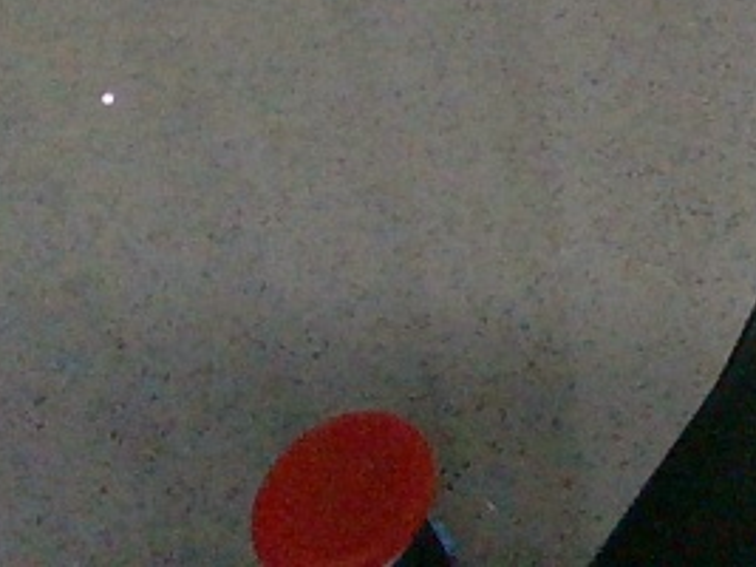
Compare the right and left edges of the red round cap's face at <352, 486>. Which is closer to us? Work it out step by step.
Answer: Normal (right, down, forward): (-0.15, -0.75, -0.64)
Result: the right edge
